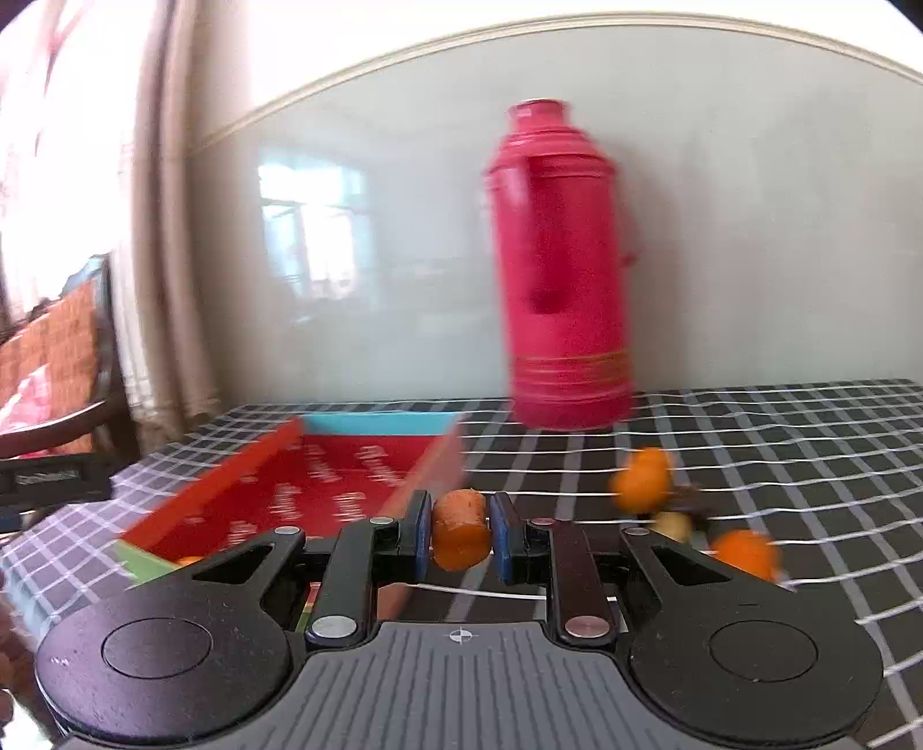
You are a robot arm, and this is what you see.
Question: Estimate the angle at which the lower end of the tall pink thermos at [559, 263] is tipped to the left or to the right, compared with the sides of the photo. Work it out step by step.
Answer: Ends: lower [569, 430]; upper [537, 99]
Result: right by 6°

